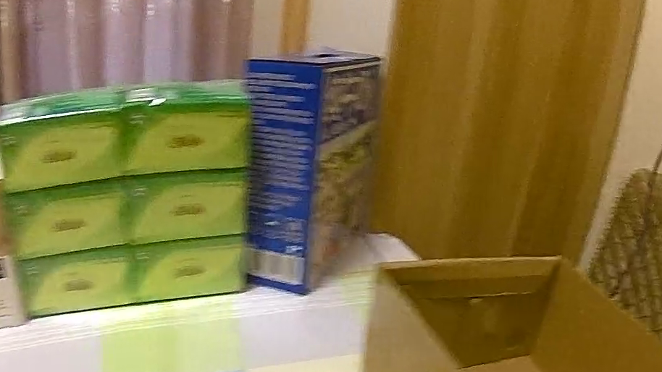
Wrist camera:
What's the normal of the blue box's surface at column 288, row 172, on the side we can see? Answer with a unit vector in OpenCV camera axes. [-0.27, 0.28, -0.92]
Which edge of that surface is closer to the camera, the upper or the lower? the upper edge
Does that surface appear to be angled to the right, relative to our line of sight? nope
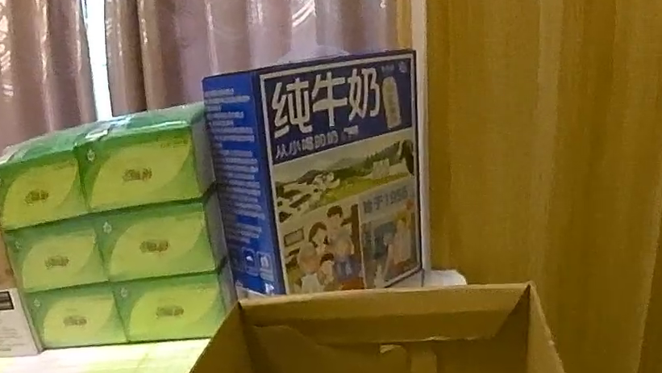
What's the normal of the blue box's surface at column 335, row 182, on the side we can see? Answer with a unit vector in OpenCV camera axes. [0.67, 0.11, -0.73]
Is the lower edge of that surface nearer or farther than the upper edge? farther
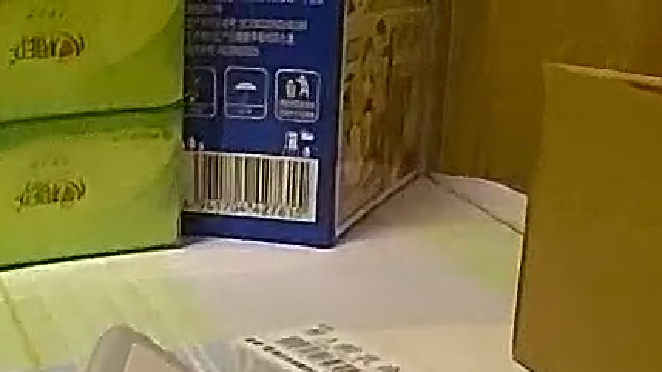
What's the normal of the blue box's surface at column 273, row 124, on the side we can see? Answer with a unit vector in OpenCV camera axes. [-0.18, 0.19, -0.96]
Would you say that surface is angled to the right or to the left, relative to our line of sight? to the left
